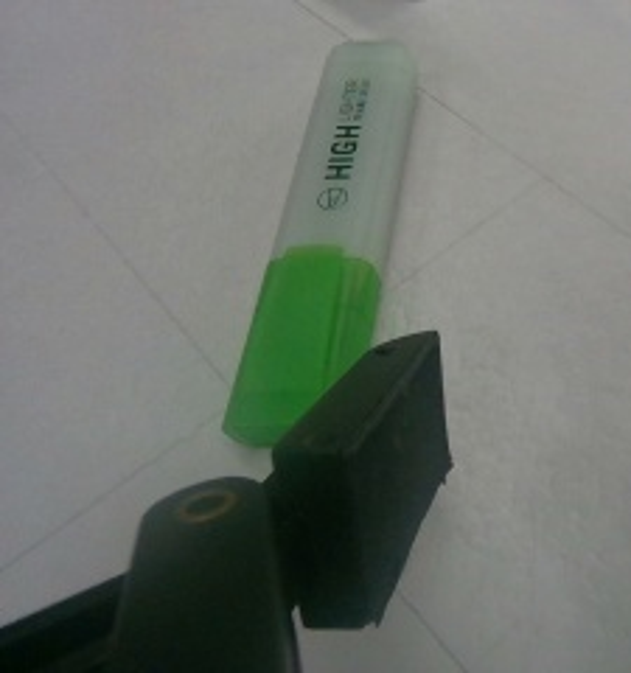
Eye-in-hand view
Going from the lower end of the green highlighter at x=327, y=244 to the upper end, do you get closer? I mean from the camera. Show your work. Ends: upper x=378, y=35; lower x=279, y=449
Axis, lower to upper (right, down, forward): (0.18, -0.86, 0.48)
Result: No
